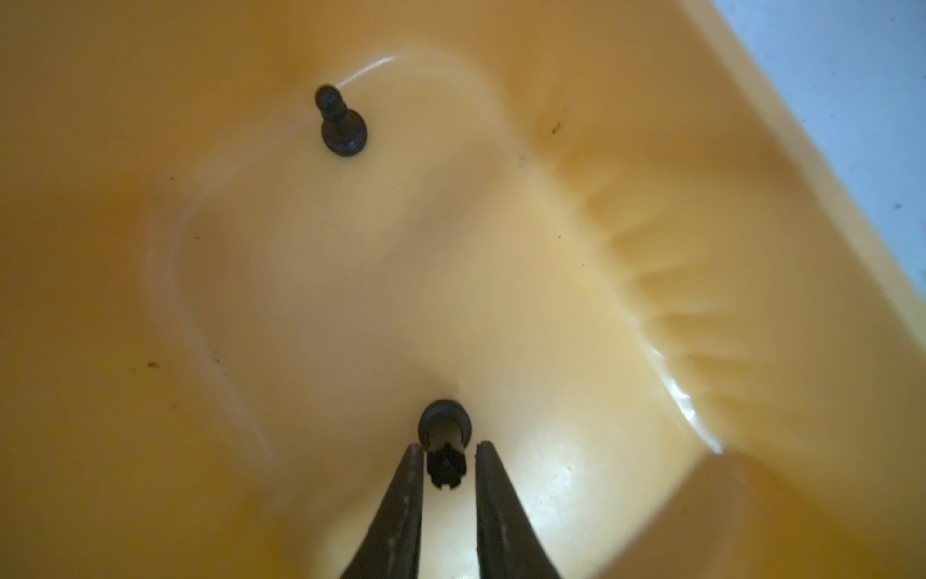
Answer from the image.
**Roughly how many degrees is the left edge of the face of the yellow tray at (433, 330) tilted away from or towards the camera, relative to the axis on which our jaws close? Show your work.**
Normal (right, down, forward): [0.10, -0.05, -0.99]
Line between the fingertips: [1.00, 0.00, 0.04]
Result: Towards by 3°

